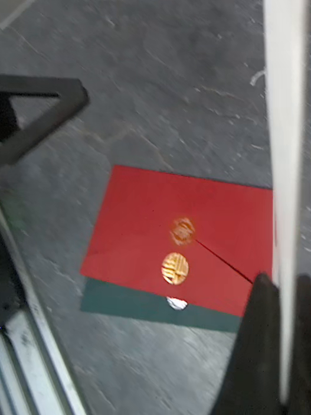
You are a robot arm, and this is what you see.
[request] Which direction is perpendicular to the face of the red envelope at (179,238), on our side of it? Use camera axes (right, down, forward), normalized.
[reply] [-0.49, -0.11, -0.87]
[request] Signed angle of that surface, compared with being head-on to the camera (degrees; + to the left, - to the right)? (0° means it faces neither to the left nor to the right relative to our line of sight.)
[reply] 26
